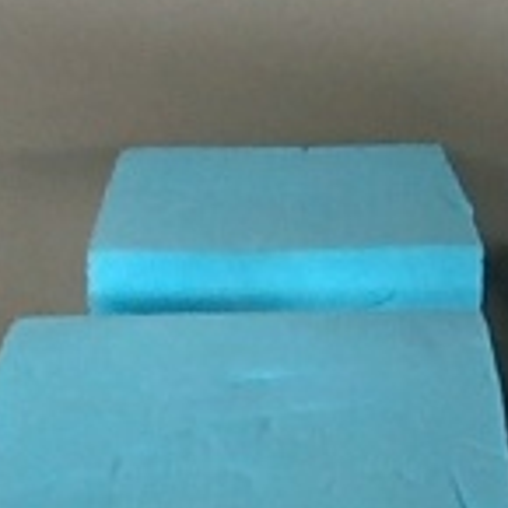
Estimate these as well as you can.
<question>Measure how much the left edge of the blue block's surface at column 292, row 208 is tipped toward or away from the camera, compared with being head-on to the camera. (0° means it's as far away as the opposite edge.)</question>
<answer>Toward by 2°</answer>
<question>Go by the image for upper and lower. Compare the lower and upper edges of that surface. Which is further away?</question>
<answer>Upper</answer>
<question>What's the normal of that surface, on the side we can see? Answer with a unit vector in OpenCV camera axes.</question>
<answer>[0.00, -0.93, -0.36]</answer>
